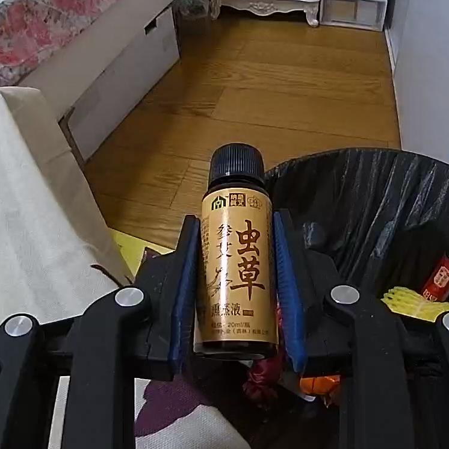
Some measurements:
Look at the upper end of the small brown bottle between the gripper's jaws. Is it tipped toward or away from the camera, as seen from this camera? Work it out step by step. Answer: Ends: upper (234, 143); lower (236, 359)
Axis, lower to upper (right, down, forward): x=0.01, y=-0.89, z=0.46
Result: away from the camera
